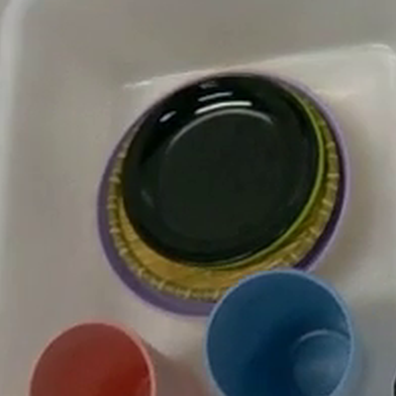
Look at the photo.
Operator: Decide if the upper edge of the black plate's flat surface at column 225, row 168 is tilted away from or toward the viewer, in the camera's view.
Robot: Away from the viewer
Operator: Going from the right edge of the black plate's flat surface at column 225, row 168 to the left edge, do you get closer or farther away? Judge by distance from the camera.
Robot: Farther away
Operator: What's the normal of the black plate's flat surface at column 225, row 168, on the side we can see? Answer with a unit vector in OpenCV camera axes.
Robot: (-0.36, -0.34, -0.87)
